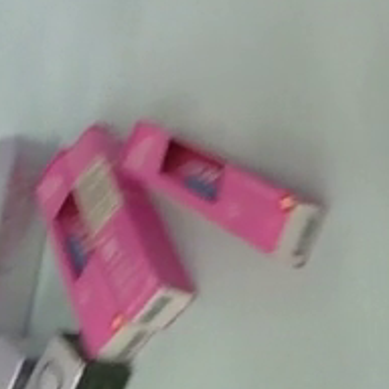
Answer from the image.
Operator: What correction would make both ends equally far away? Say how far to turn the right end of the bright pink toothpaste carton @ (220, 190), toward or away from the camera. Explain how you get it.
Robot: Ends: right (315, 242); left (127, 140)
Axis, left to right (right, down, forward): (0.59, 0.33, -0.74)
Result: turn it 47 degrees away from the camera
